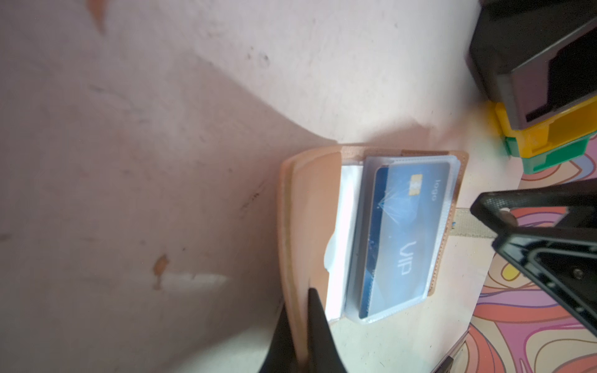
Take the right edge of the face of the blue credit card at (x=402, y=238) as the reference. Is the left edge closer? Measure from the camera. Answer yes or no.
Yes

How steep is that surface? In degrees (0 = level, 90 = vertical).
11 degrees

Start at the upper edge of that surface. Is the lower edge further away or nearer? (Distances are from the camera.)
Further away

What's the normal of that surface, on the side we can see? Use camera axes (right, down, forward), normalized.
[0.43, 0.27, -0.86]

